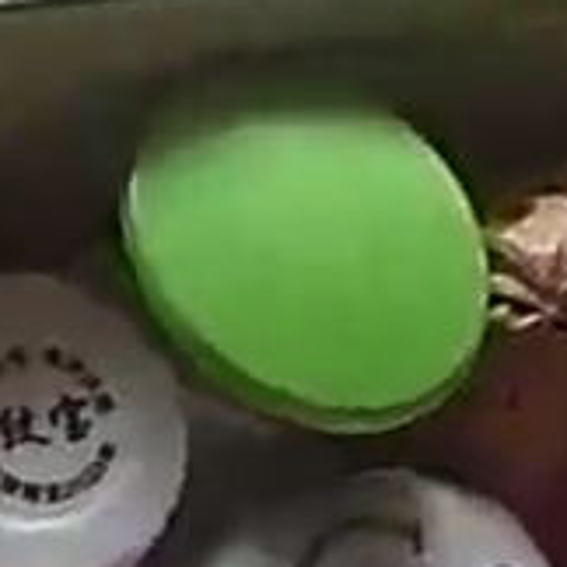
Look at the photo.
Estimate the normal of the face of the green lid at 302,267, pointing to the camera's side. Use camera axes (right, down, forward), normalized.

x=0.43, y=-0.52, z=-0.74

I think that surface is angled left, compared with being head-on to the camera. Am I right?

No

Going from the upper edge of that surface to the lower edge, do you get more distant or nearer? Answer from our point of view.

Nearer

